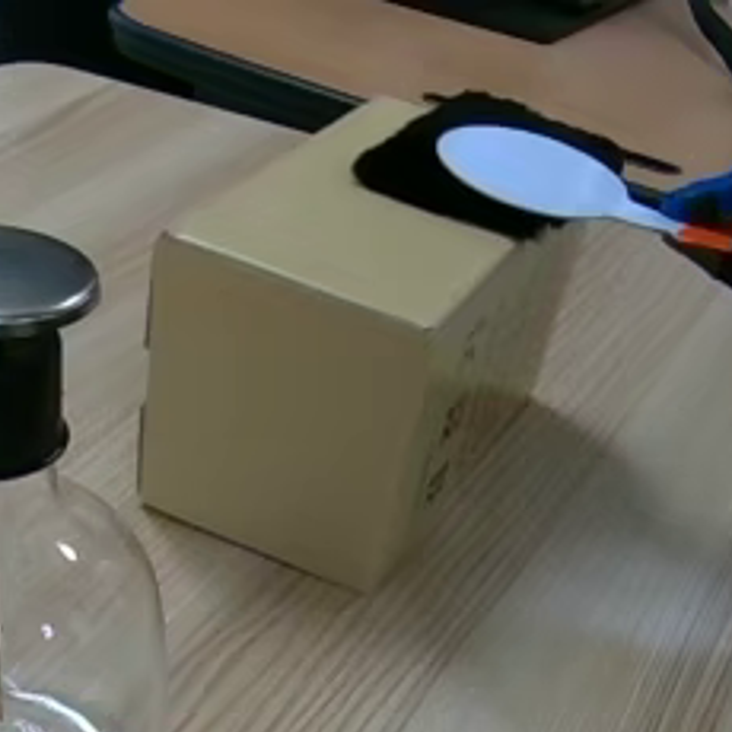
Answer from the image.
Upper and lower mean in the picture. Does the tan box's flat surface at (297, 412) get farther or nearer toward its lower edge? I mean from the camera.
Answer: Farther.
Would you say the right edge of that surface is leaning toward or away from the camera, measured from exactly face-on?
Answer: Toward.
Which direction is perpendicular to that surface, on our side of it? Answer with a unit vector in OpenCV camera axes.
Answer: (-0.38, 0.38, -0.84)
